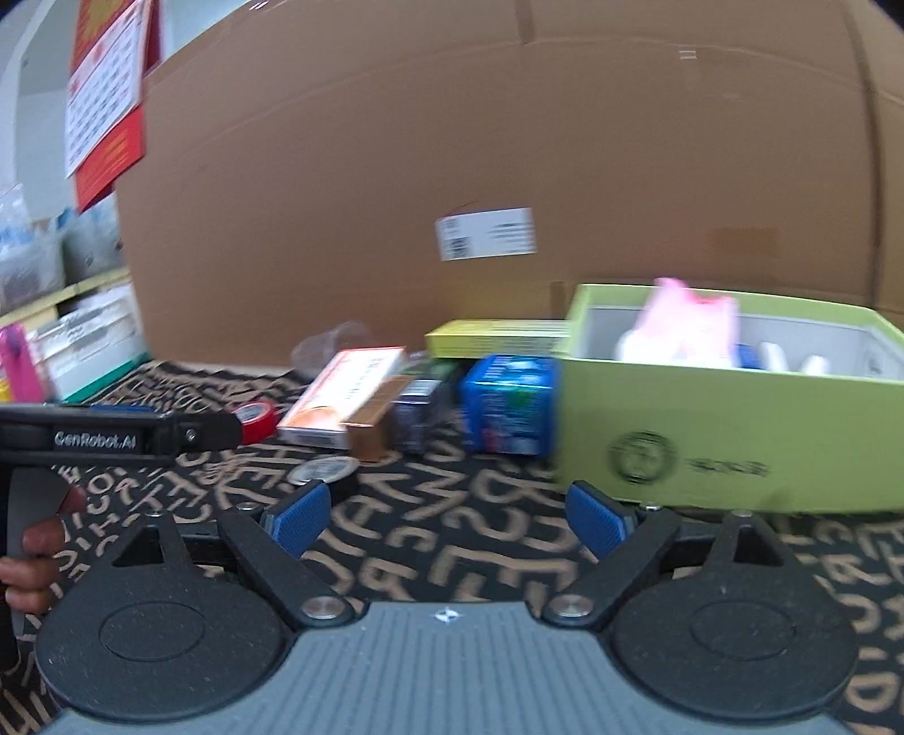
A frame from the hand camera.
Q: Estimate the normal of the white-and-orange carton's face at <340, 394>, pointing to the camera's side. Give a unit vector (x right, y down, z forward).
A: [-0.21, -0.83, -0.52]
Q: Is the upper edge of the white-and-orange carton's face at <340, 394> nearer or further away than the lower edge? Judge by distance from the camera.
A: Further away
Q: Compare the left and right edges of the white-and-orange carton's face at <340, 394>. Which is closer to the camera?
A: Right
